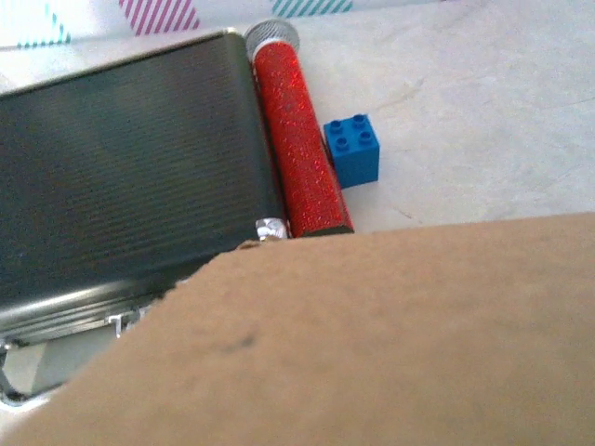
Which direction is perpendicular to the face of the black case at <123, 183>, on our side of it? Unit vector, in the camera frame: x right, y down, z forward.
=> [-0.15, -0.49, -0.86]
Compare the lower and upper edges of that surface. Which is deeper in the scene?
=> the upper edge
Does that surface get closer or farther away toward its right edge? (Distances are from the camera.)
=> closer
